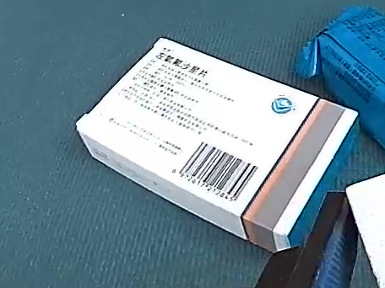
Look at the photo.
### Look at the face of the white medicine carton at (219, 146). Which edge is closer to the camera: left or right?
the right edge

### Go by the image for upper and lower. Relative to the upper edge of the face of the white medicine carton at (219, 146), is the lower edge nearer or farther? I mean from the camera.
nearer

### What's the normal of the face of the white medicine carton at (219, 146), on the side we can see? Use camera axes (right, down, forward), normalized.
(-0.17, -0.62, -0.77)

